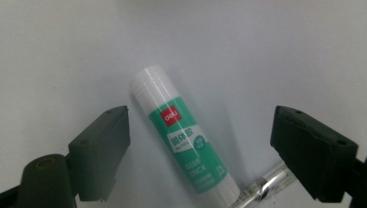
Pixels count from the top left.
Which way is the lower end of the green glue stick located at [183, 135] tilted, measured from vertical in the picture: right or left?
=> Right
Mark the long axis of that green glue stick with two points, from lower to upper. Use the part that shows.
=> [227, 207] and [142, 70]
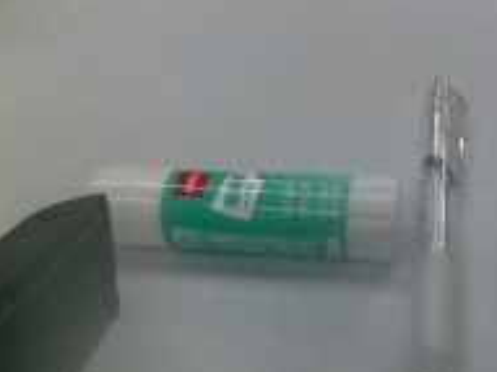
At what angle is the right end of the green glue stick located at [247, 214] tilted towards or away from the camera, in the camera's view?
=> Towards by 19 degrees
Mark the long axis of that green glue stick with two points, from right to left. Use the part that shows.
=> [395, 220] and [90, 207]
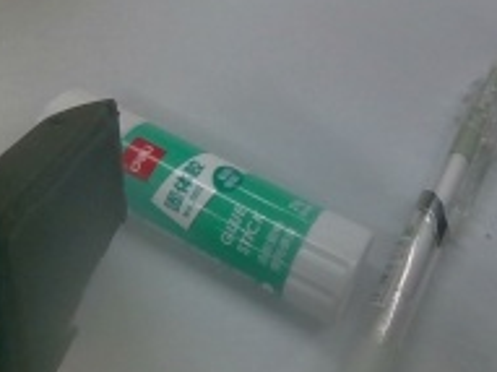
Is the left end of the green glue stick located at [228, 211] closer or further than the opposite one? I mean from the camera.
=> Further
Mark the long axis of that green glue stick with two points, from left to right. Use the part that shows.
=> [103, 134] and [353, 287]
